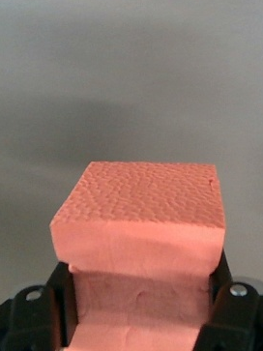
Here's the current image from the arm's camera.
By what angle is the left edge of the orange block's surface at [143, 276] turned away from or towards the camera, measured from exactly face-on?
7 degrees away.
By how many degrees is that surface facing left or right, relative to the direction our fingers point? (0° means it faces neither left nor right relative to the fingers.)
3 degrees left.
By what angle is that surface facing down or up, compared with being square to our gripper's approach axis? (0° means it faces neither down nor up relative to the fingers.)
8 degrees down.
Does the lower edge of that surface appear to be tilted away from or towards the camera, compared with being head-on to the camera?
Away.
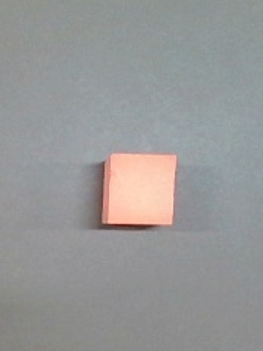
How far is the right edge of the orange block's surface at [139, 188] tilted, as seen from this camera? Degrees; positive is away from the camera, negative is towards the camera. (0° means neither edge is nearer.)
5
